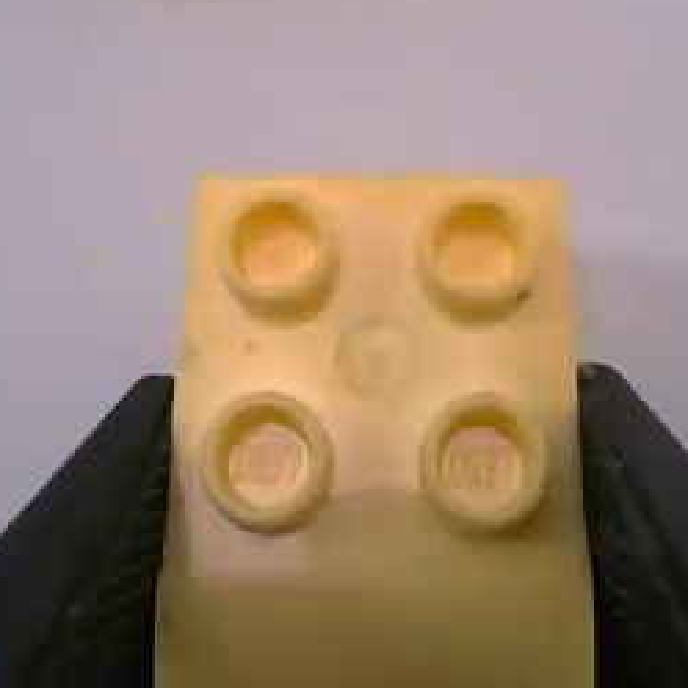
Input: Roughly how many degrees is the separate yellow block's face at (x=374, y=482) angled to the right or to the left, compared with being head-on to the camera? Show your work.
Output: Normal (right, down, forward): (-0.02, -0.14, -0.99)
Result: 0 degrees.
